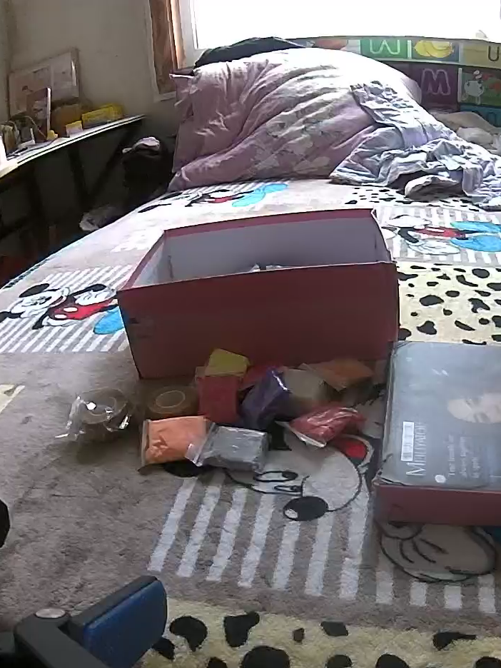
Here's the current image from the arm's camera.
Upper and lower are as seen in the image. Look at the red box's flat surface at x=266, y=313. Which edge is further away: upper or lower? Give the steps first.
Normal (right, down, forward): x=-0.11, y=0.45, z=-0.89
Result: the lower edge

